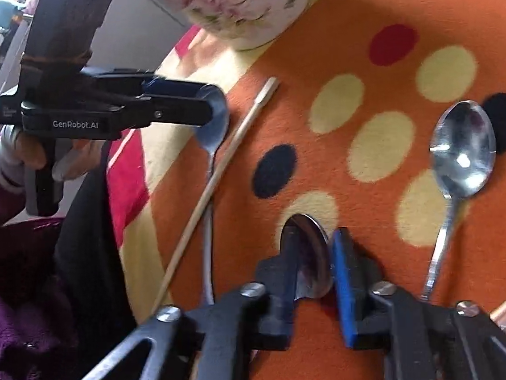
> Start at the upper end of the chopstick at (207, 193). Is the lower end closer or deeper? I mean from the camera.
deeper
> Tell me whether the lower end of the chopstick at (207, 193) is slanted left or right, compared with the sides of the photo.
left
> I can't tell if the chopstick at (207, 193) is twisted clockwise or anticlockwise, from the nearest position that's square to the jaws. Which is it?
clockwise
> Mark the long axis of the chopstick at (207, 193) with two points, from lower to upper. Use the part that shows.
(152, 313) and (274, 77)
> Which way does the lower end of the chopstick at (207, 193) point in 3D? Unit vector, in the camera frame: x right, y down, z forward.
[-0.49, 0.87, 0.11]
